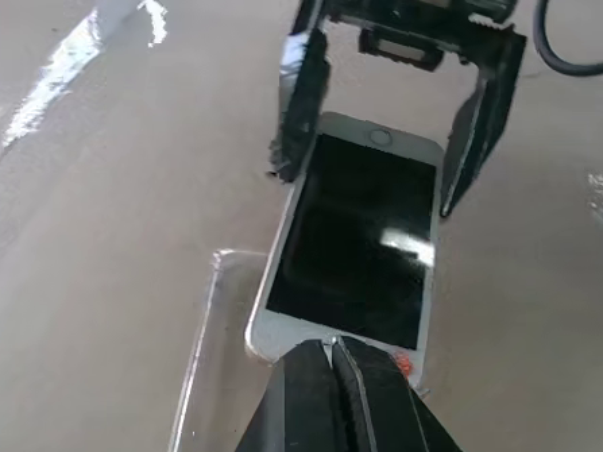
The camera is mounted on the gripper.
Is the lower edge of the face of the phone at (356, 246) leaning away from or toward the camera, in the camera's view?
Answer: toward the camera
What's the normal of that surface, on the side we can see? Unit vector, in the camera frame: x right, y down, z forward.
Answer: x=0.13, y=-0.64, z=-0.76
